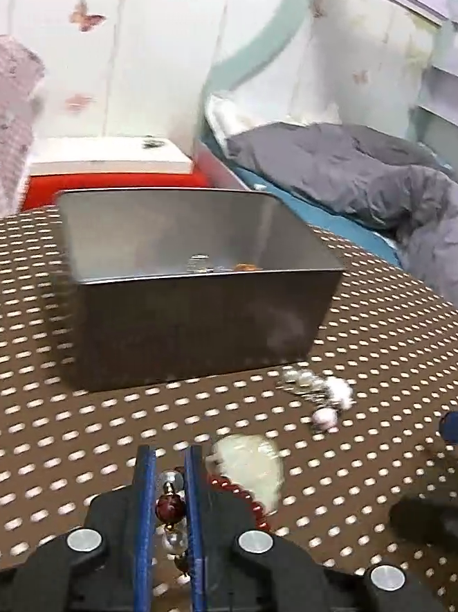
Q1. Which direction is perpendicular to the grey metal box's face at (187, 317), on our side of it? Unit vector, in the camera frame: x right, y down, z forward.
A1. (0.39, 0.62, -0.68)

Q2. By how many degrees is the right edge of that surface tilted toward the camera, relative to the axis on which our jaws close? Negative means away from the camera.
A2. -17

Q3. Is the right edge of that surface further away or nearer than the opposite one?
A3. Further away

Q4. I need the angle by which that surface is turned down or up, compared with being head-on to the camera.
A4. 42° down

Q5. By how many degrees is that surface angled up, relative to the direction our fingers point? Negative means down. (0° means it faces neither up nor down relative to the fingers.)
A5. -31

